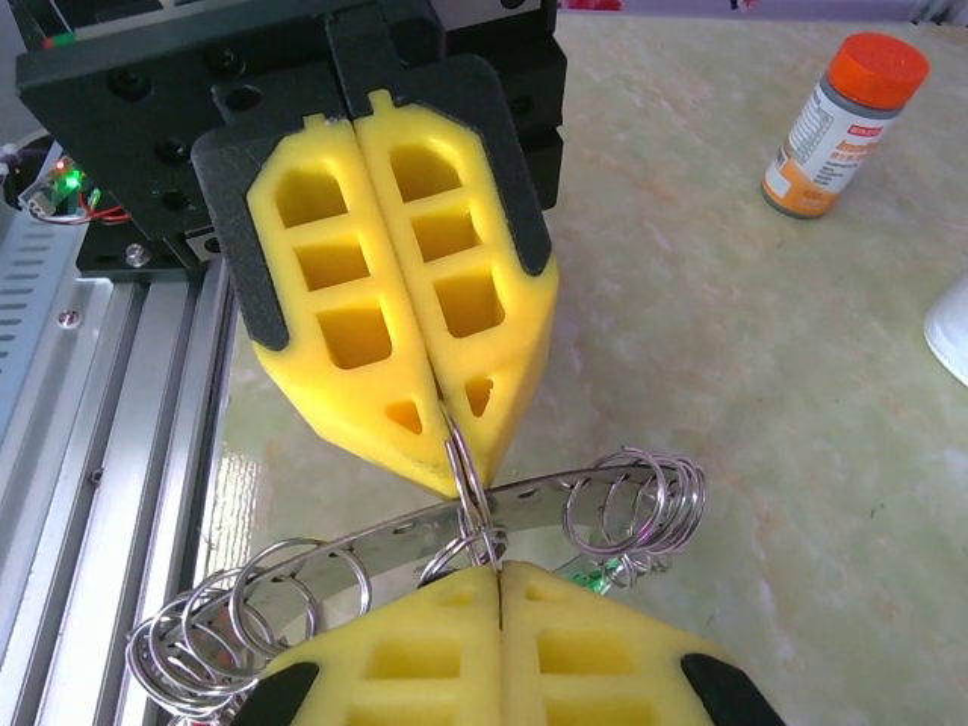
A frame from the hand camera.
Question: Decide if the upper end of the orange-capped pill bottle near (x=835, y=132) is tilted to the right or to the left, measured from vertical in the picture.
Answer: right

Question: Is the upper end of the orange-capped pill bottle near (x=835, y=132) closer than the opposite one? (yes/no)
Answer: yes

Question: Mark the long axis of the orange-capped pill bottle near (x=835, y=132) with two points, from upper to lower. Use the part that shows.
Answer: (x=900, y=40) and (x=781, y=211)

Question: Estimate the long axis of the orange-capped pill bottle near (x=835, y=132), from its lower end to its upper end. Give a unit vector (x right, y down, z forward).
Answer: [0.12, -0.56, -0.82]

